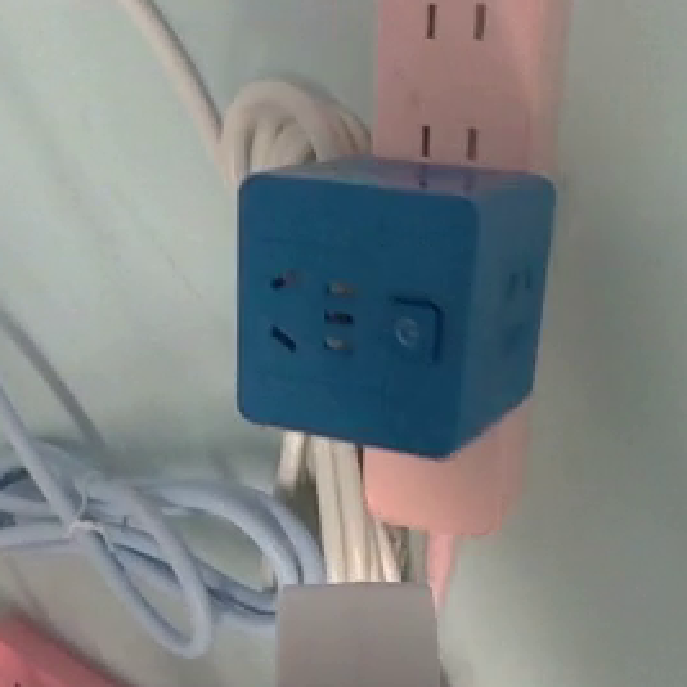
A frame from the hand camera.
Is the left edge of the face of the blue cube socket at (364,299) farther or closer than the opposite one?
Farther
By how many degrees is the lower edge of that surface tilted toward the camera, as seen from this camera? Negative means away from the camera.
-8
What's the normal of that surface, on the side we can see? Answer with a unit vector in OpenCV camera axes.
(-0.43, 0.16, -0.89)
